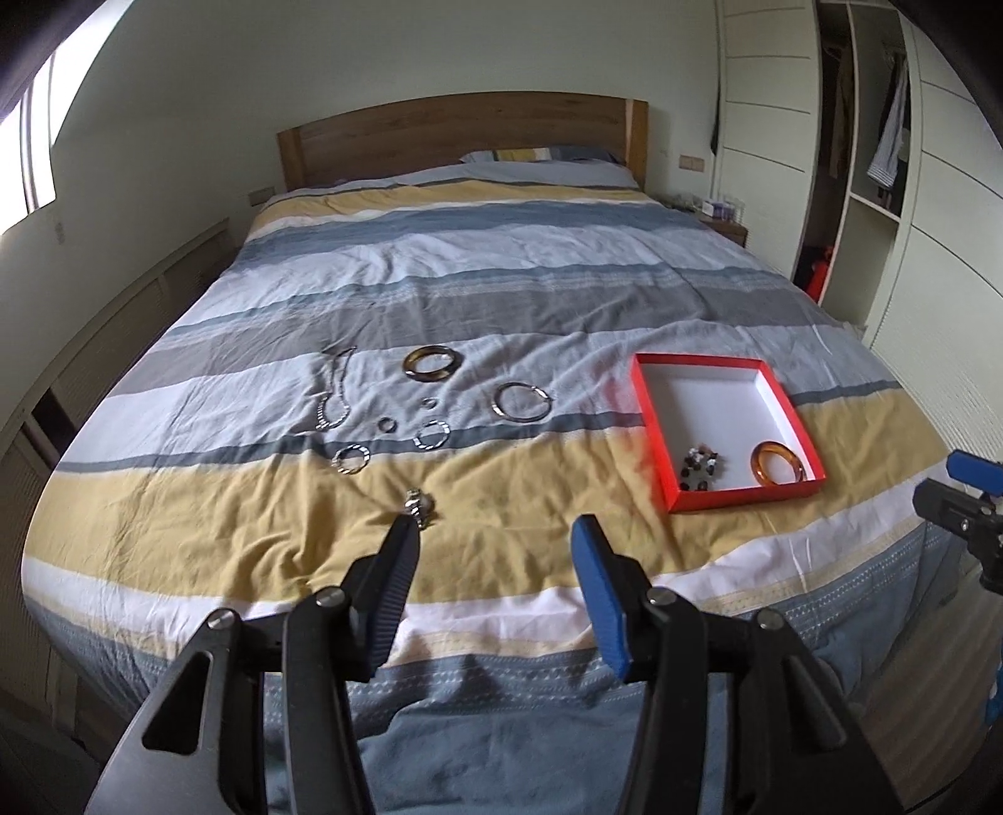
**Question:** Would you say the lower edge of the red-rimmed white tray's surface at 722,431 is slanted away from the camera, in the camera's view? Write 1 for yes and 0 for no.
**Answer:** 0

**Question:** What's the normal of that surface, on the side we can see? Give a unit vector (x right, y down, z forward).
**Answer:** (-0.03, -0.71, -0.70)

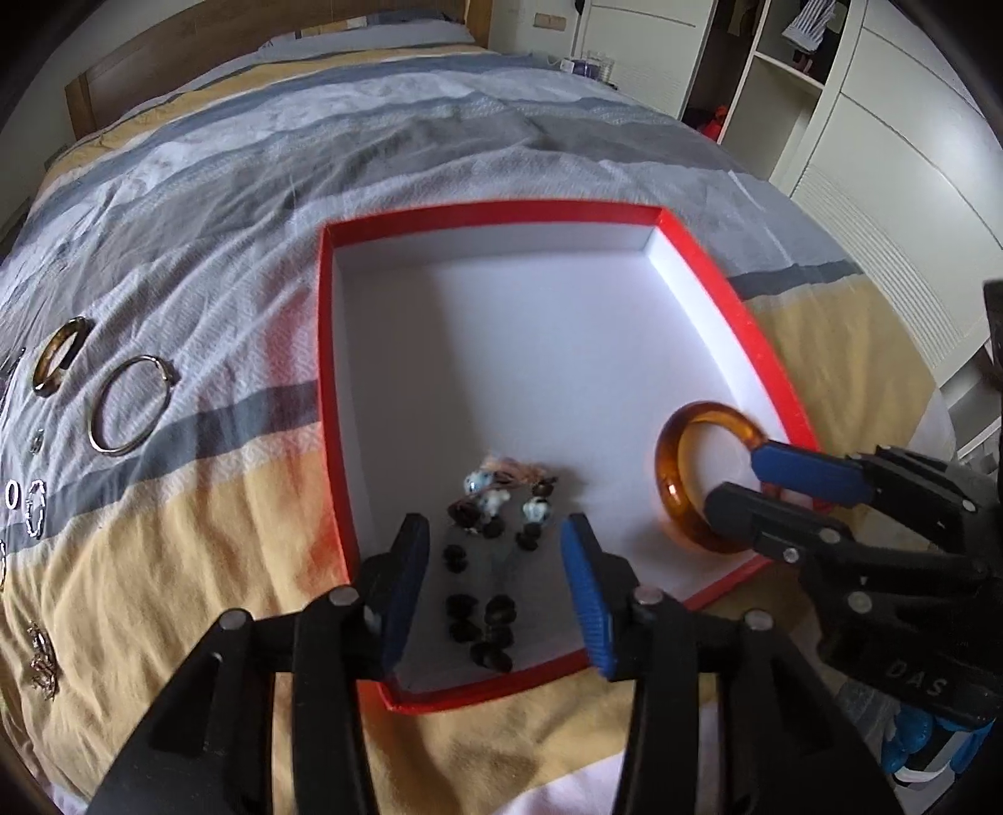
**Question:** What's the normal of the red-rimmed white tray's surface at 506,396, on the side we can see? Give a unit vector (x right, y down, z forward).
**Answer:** (0.13, -0.49, -0.86)

